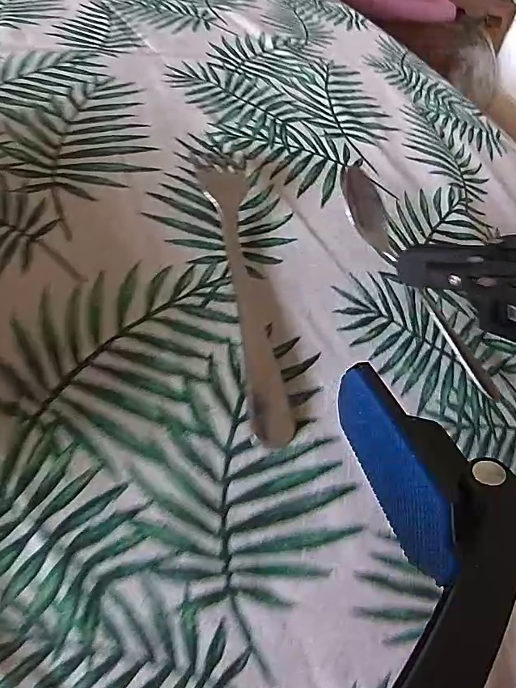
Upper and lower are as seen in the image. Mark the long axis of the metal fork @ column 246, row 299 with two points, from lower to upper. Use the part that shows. column 274, row 447 and column 215, row 151
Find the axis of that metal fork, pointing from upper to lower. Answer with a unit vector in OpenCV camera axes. (0.17, 0.87, -0.46)
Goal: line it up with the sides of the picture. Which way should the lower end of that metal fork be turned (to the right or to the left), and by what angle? Turn it left by 11°.
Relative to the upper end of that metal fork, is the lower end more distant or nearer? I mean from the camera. Nearer.
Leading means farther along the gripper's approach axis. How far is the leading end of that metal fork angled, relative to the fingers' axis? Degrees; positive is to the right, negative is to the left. -4
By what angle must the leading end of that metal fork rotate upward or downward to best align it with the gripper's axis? Turn it down by 34°.
